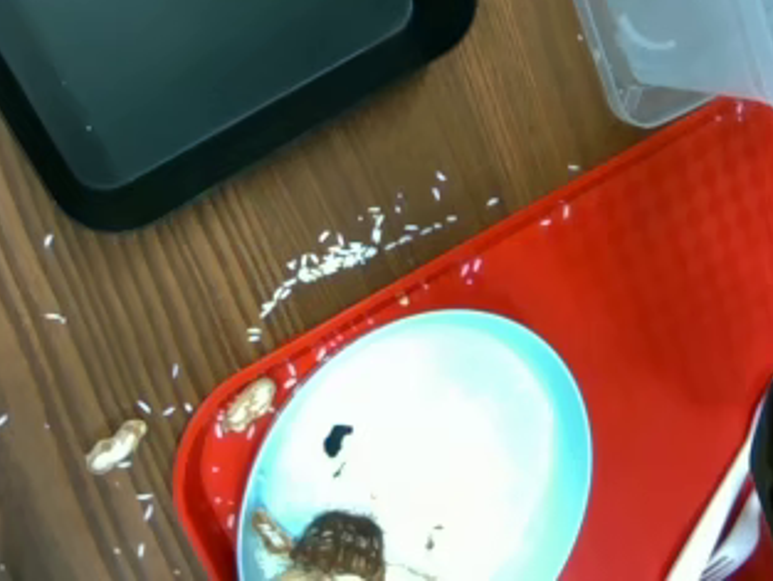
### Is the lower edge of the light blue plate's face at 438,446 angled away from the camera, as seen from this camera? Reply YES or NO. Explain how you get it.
Normal (right, down, forward): x=0.41, y=0.24, z=-0.88
Result: YES

